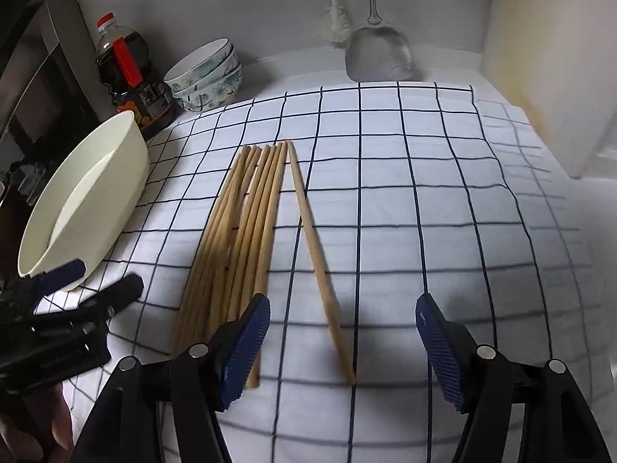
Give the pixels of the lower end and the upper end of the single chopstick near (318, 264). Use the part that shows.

(353, 385) and (289, 141)

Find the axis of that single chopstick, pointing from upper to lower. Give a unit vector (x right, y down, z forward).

[0.20, 0.80, -0.56]

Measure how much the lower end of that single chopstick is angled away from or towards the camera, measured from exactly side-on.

35 degrees towards the camera

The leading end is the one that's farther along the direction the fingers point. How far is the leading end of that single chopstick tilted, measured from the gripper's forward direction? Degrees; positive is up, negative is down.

43

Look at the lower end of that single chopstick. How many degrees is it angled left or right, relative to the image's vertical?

15 degrees right

